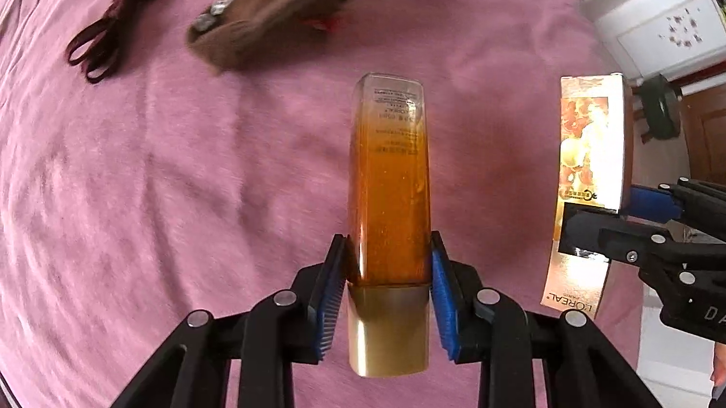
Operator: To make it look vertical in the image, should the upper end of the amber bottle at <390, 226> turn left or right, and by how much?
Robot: 0°
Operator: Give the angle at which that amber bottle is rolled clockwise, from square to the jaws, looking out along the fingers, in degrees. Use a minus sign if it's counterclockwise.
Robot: 0
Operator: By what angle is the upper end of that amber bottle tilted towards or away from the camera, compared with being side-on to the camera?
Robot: 4° away from the camera
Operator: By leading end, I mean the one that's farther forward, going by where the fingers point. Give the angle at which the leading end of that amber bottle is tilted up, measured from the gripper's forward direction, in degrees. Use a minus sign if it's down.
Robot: 61
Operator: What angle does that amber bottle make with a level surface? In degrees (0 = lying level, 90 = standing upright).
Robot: 6°
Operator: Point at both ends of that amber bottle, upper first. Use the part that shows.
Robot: <390, 74> and <388, 376>
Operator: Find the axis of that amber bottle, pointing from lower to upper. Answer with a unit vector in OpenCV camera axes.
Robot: x=0.02, y=-0.99, z=0.12
